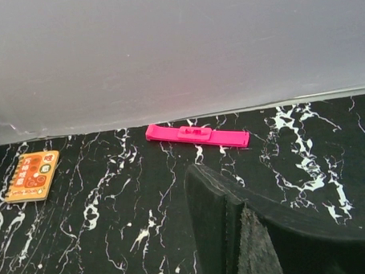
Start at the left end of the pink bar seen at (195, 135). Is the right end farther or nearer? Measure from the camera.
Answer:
Nearer.
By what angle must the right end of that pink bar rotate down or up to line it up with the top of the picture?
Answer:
Turn it 4 degrees up.
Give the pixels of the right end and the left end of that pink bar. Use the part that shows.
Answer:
(249, 139) and (145, 132)
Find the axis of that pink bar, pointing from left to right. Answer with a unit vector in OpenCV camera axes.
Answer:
[0.96, 0.07, -0.26]
